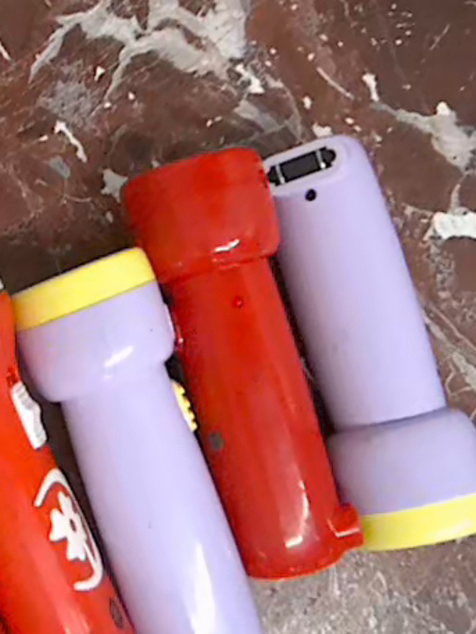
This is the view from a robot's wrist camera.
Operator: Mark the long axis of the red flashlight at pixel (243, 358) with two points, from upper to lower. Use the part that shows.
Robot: (192, 157) and (299, 575)
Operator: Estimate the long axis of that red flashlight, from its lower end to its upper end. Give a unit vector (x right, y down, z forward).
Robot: [-0.24, -0.97, -0.04]
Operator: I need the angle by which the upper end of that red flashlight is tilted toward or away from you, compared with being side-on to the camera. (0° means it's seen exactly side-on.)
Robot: toward by 5 degrees
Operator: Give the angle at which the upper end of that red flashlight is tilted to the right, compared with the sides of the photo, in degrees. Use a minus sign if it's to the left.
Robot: -14
